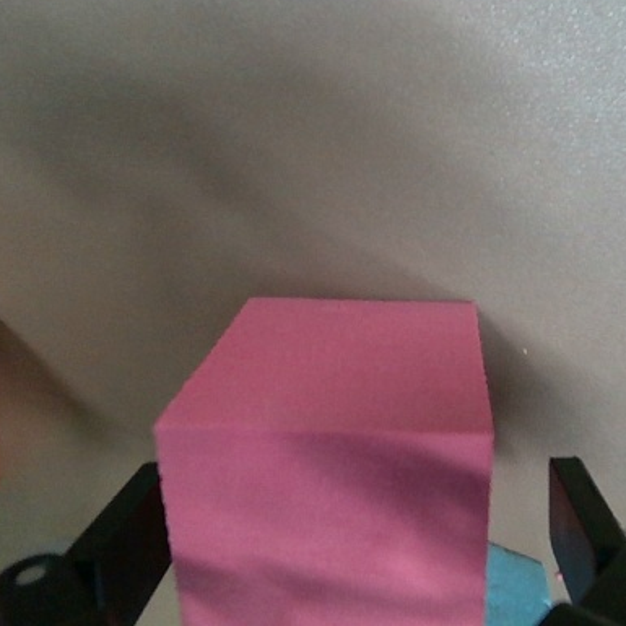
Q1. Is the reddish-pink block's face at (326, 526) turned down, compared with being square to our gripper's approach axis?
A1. Yes.

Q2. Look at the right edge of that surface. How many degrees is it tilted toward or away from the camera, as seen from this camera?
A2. Toward the camera by 9°.

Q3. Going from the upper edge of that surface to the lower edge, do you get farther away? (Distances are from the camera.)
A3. Yes.

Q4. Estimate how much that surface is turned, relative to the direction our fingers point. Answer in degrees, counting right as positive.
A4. -2

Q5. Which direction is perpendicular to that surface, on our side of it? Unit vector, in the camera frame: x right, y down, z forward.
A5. [-0.15, 0.41, -0.90]

